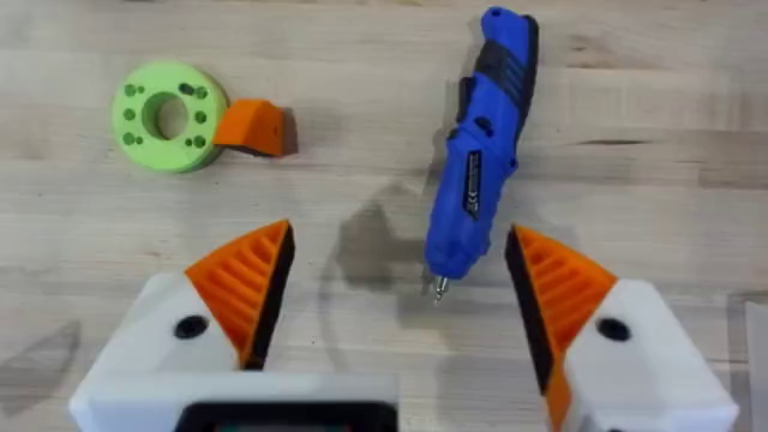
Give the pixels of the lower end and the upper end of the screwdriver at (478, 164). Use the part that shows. (438, 303) and (522, 11)
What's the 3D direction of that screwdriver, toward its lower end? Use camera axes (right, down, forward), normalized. (-0.28, 0.96, 0.01)
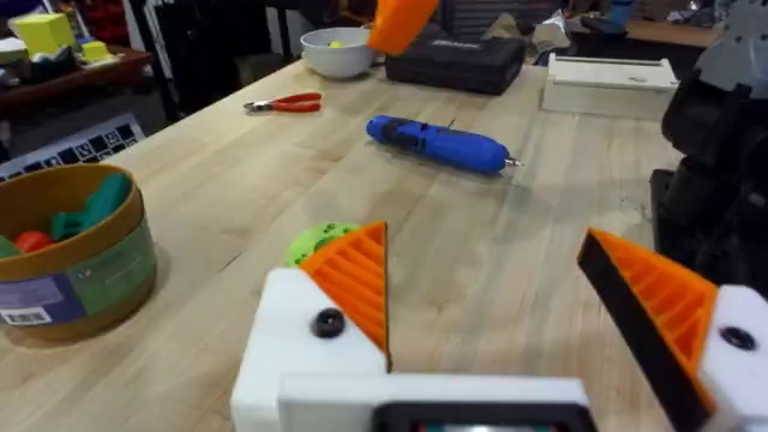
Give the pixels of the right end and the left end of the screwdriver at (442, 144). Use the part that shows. (521, 164) and (366, 125)
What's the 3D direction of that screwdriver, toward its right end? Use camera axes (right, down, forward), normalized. (0.79, 0.31, -0.52)
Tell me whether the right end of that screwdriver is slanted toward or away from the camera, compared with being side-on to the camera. Toward.
